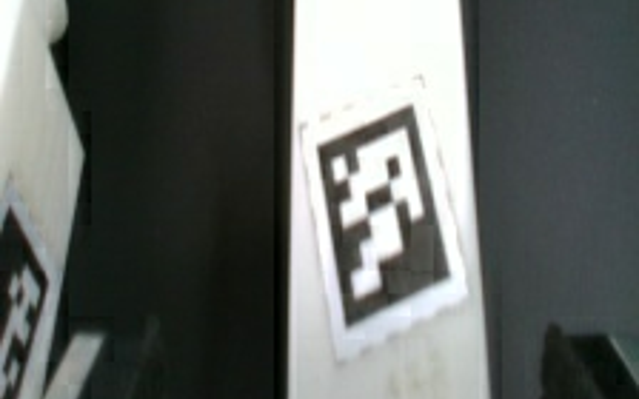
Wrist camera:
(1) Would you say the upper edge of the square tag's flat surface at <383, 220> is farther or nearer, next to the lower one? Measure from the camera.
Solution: farther
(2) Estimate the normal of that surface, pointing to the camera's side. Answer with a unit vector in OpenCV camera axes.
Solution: x=0.02, y=-0.31, z=-0.95
